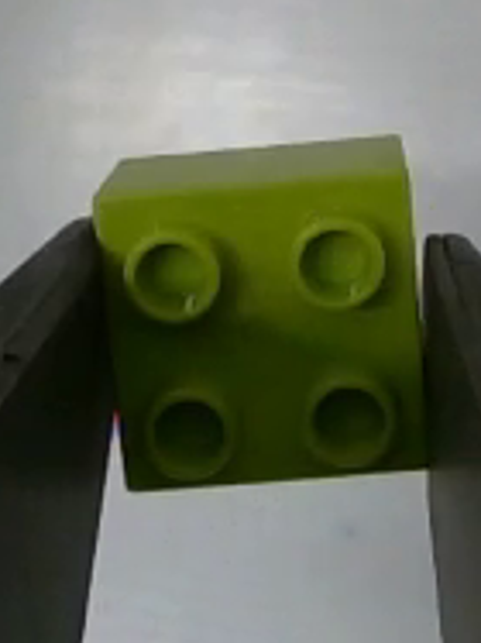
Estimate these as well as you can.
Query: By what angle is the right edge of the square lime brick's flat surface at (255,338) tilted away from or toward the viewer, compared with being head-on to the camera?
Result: 5° toward.
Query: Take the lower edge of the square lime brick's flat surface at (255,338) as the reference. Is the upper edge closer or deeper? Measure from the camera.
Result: Closer.
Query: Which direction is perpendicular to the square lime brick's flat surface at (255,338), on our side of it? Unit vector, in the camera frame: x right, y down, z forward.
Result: x=-0.09, y=0.24, z=-0.97
